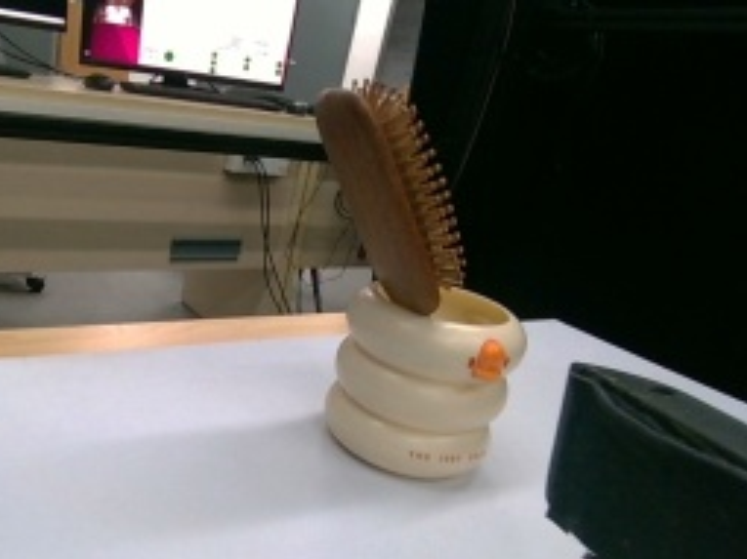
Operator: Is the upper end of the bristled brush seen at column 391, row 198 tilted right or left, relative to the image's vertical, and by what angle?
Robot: Left by 20°.
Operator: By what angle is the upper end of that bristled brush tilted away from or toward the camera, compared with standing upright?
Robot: Toward the camera by 9°.
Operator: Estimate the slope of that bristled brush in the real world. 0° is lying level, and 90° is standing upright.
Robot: 57°.
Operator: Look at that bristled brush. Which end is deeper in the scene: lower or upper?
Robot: The lower end.
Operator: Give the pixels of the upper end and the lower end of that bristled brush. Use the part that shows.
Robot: column 349, row 79 and column 432, row 313
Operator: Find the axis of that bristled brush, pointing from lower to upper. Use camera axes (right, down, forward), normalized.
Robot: (-0.33, -0.88, -0.34)
